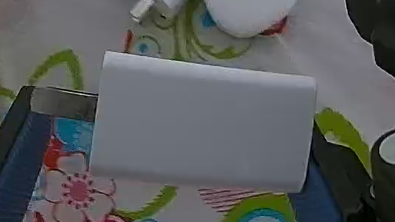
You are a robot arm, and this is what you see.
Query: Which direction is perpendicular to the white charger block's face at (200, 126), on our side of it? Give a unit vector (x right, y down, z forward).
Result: [0.13, 0.07, -0.99]
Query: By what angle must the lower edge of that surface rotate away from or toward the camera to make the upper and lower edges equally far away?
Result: Turn it toward the camera by 6 deg.
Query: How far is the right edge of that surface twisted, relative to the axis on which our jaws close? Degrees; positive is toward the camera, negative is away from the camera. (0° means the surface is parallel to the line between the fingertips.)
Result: -2
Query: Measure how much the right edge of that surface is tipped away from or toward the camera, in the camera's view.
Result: Away by 8 deg.
